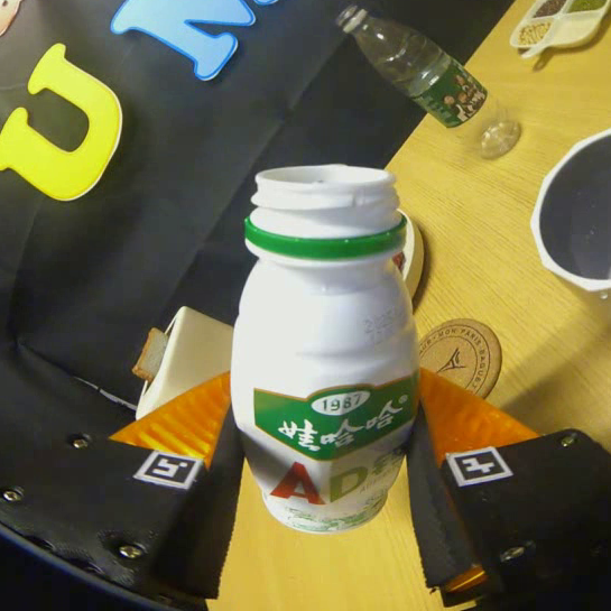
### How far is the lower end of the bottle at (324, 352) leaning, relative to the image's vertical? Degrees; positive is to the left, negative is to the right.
1

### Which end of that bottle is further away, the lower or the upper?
The lower end.

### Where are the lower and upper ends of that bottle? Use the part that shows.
(323, 533) and (327, 164)

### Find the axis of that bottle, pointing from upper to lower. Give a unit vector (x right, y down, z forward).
[0.00, 0.95, 0.31]

